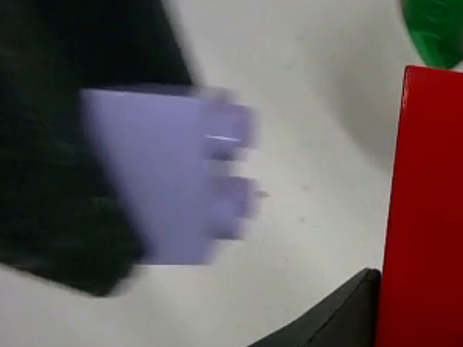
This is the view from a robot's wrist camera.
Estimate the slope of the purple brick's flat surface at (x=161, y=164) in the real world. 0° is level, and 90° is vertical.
29°

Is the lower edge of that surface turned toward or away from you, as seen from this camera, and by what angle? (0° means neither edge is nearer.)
6° away from me

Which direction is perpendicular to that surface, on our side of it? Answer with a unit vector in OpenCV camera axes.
[-0.02, 0.12, -0.99]

